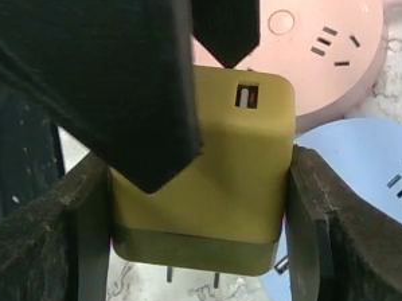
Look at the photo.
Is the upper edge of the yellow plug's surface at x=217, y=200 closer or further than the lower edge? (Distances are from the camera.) closer
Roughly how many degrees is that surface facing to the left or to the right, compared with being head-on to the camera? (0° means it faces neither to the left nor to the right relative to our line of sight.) to the left by 4 degrees
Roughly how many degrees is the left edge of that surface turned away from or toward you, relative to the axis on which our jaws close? away from me by 3 degrees
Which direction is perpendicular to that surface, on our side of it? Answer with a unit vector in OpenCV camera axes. (-0.08, 0.49, -0.87)
